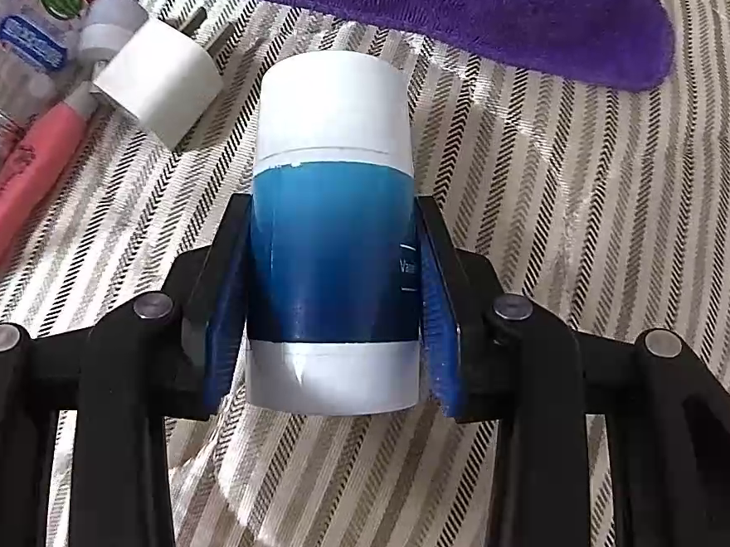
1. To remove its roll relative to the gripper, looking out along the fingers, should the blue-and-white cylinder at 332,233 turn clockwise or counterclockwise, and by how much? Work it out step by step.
Ends: upper 336,51; lower 327,414
Axis, lower to upper (right, down, forward): x=0.01, y=-1.00, z=0.07
Fingers: x=-0.06, y=-0.60, z=0.80
Result: Turn it CCW by 2 degrees
